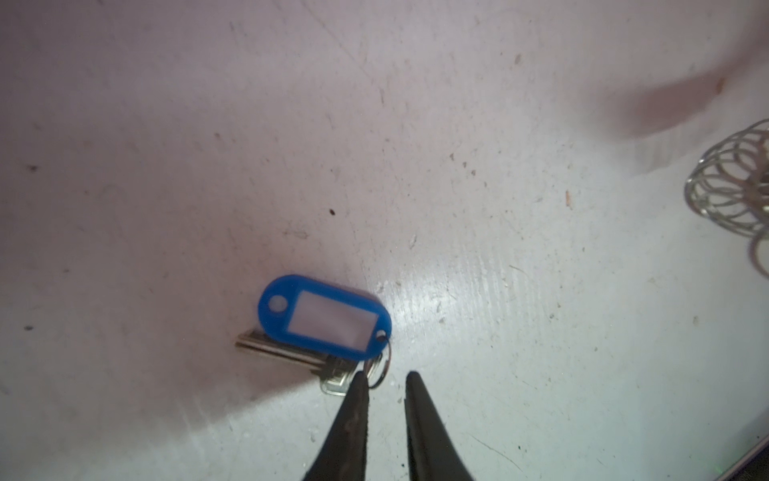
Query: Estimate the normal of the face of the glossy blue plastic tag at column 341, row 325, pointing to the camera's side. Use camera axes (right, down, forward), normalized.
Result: [0.27, 0.23, -0.94]
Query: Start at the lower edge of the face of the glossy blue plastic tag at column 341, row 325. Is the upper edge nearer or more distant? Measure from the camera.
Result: Nearer.
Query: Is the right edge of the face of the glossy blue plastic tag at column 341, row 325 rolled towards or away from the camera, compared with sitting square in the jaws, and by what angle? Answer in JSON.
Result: {"direction": "away", "degrees": 16}
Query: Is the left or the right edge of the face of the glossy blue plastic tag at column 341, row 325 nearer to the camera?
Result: Left.
